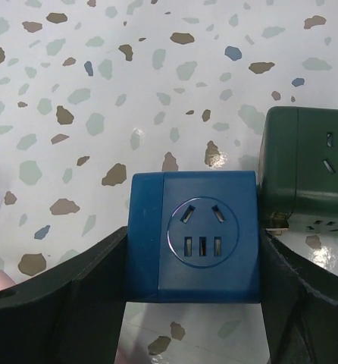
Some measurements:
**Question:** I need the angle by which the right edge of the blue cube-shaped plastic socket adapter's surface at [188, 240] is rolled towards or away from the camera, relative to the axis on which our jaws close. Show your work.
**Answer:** Normal (right, down, forward): x=-0.16, y=-0.35, z=-0.92
Line between the fingertips: x=0.99, y=0.00, z=-0.12
Result: towards by 3°

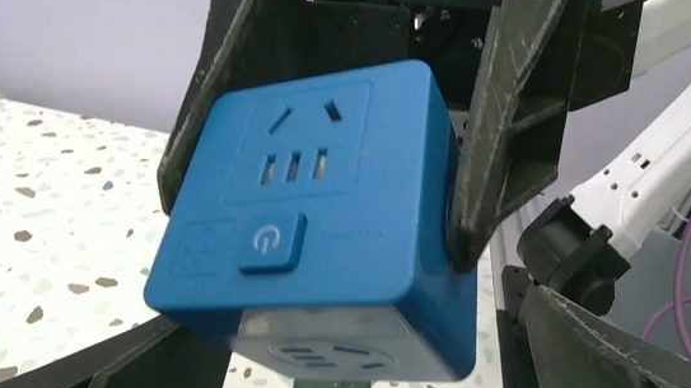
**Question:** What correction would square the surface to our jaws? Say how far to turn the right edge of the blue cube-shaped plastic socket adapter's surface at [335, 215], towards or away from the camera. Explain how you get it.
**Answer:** Normal (right, down, forward): x=-0.38, y=-0.54, z=-0.75
Line between the fingertips: x=0.99, y=0.00, z=-0.11
Result: turn it away from the camera by 18°

